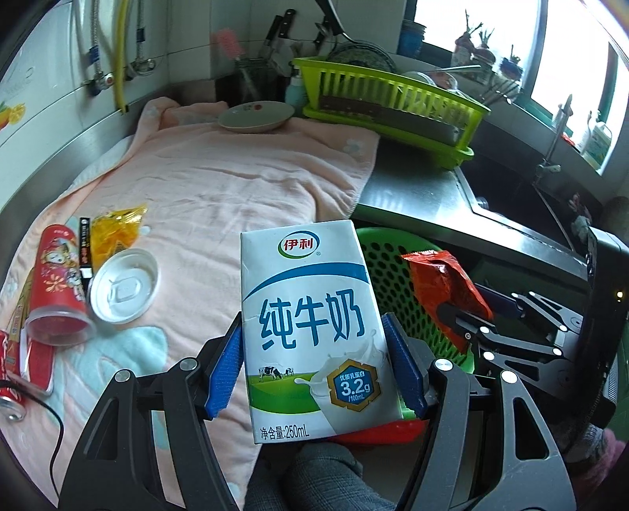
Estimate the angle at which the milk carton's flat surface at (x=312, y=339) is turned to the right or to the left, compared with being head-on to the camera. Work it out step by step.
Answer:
Normal (right, down, forward): [0.00, -0.51, -0.86]
Result: 0°
